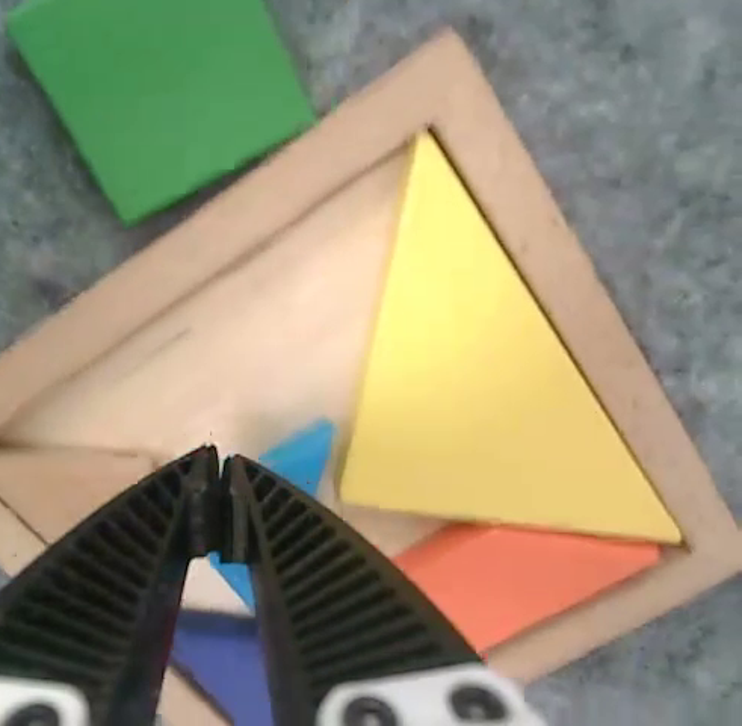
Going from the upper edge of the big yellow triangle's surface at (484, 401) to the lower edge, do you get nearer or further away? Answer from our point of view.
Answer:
Further away
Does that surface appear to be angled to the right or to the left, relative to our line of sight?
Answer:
To the right
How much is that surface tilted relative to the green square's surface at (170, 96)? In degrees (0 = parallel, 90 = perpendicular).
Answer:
2 degrees
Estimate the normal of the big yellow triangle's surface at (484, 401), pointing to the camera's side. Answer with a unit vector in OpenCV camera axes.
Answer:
[0.15, 0.31, -0.94]
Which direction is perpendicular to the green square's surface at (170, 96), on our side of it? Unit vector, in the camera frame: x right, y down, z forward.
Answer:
[0.17, 0.33, -0.93]
